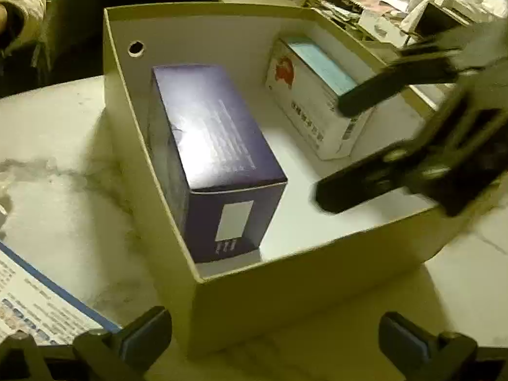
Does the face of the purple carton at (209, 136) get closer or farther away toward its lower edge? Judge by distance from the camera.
closer
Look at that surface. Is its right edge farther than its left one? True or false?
true
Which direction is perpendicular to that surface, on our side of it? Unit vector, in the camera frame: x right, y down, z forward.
[0.21, -0.65, -0.73]
